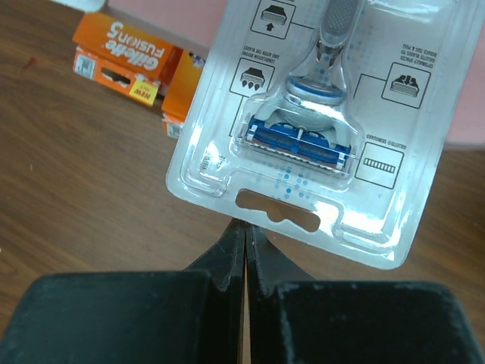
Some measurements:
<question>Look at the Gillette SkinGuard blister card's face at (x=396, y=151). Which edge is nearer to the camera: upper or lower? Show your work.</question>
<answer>Normal (right, down, forward): (-0.08, -0.08, -0.99)
Result: the lower edge</answer>
